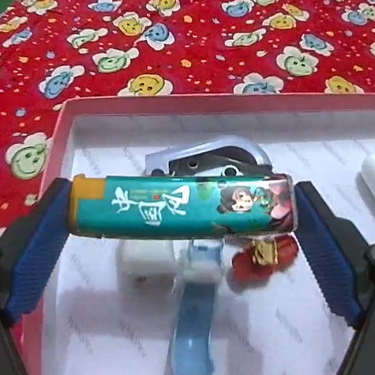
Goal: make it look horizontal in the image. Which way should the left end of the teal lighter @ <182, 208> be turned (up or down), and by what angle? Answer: Turn it 1° up.
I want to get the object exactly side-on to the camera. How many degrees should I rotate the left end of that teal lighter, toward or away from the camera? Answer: Turn it 1° away from the camera.
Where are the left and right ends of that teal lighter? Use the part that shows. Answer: <69, 206> and <295, 202>
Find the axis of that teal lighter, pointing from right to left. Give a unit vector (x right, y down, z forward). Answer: x=-1.00, y=0.02, z=-0.04
